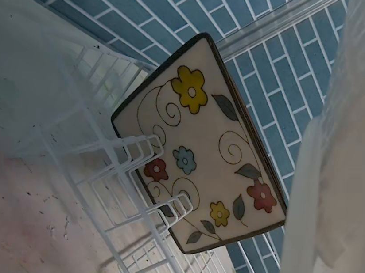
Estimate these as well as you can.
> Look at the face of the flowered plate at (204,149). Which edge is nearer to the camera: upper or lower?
upper
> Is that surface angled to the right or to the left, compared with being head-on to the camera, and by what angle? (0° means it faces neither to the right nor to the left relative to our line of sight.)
34° left
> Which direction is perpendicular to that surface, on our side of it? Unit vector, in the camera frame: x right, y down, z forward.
(-0.59, 0.25, -0.77)
